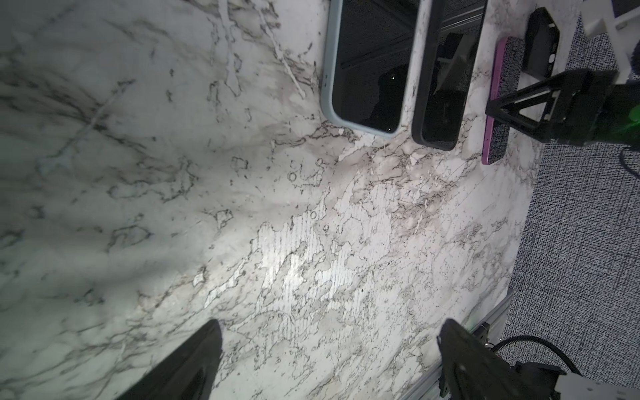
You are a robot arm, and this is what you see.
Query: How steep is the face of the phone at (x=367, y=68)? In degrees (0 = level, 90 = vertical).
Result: 0 degrees
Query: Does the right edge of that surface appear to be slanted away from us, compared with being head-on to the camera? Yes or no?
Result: yes
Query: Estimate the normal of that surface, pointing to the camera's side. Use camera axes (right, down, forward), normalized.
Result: [0.57, 0.20, -0.80]
